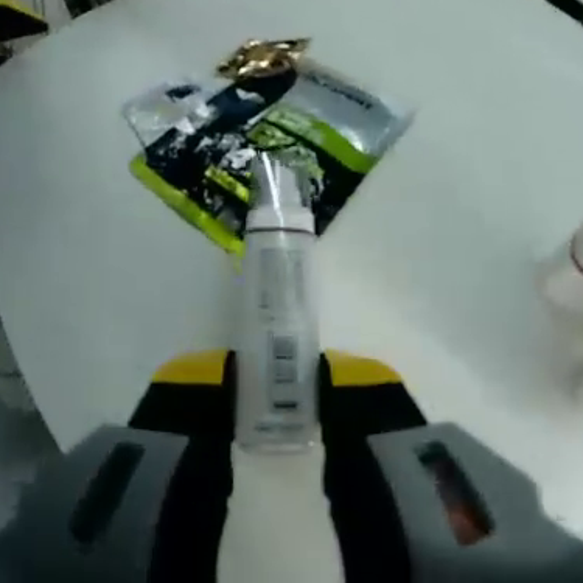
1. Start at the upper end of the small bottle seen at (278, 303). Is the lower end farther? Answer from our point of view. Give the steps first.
Ends: lower (279, 449); upper (277, 154)
Axis, upper to lower (right, down, forward): x=0.02, y=0.95, z=-0.32
Result: No.
